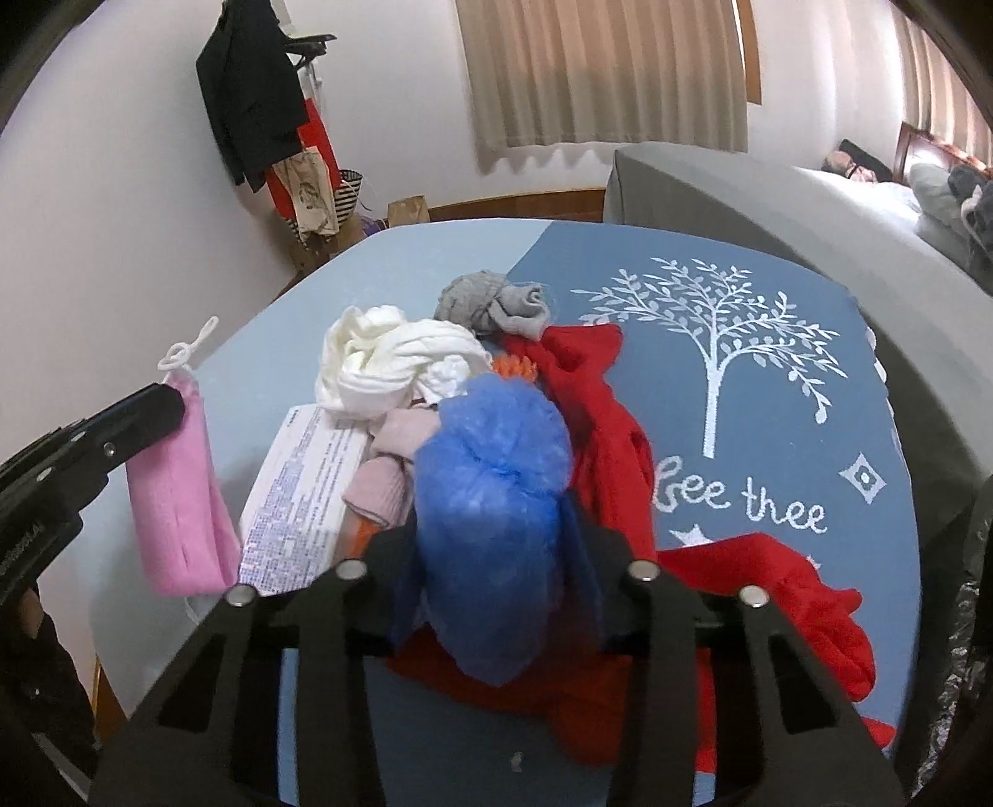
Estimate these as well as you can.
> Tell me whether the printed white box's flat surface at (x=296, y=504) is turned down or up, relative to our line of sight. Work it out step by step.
Normal (right, down, forward): [-0.16, -0.70, -0.70]
Result: Up
